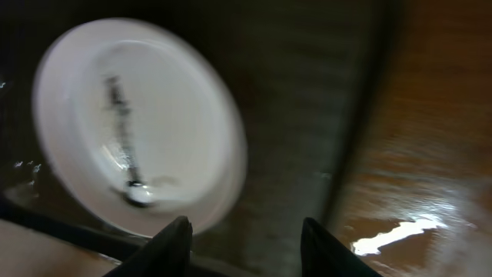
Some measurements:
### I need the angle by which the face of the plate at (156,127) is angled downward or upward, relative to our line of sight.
19° down

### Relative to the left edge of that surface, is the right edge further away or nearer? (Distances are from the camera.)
nearer

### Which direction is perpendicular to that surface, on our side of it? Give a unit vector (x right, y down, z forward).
x=-0.23, y=0.31, z=-0.92

